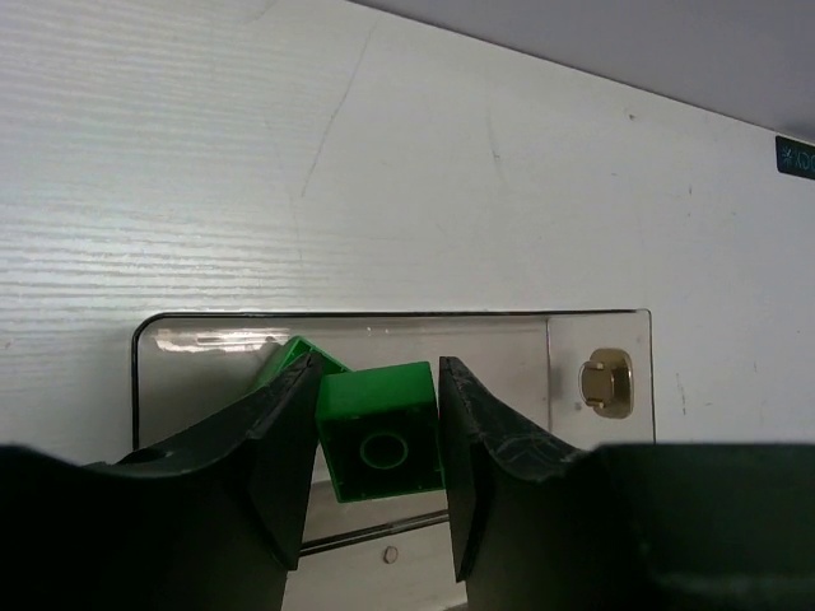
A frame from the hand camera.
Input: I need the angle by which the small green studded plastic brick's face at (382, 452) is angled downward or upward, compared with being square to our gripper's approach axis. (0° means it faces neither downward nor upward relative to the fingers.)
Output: Upward by 27°.
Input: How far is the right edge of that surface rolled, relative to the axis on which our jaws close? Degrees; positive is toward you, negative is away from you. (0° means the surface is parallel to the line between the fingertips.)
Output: -4
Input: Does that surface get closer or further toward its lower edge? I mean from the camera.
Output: Further.
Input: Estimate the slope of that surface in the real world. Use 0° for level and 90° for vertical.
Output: 36°.
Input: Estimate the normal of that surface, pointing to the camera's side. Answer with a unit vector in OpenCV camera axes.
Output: x=0.07, y=0.40, z=-0.92
